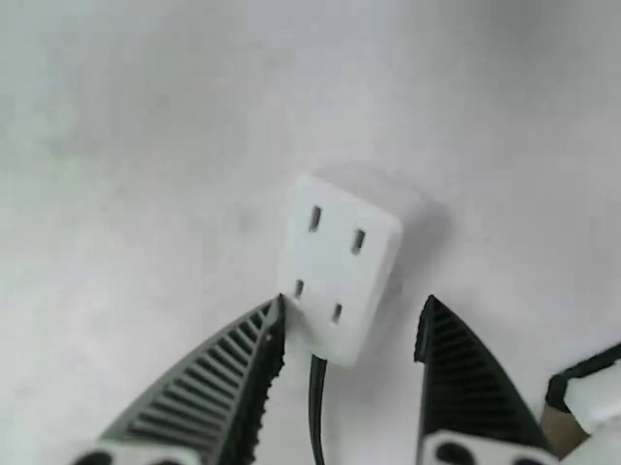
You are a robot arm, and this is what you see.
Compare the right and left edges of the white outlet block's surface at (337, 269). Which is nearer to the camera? right
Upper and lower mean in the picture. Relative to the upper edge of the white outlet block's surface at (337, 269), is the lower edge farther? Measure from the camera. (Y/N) Y
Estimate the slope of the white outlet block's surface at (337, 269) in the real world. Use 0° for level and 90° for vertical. 29 degrees
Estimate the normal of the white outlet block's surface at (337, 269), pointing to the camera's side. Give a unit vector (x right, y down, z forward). x=-0.53, y=0.24, z=-0.81
